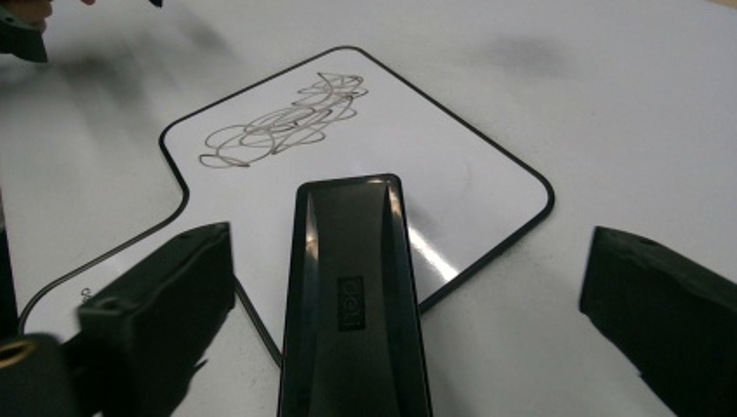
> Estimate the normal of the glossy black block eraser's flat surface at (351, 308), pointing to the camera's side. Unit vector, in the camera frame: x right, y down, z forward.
[-0.11, -0.60, -0.80]
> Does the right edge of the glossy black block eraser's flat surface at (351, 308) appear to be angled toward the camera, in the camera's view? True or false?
true
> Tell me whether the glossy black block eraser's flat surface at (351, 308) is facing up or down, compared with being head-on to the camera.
up
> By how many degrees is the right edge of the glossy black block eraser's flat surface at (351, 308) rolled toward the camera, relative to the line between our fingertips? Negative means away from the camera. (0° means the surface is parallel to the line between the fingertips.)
7
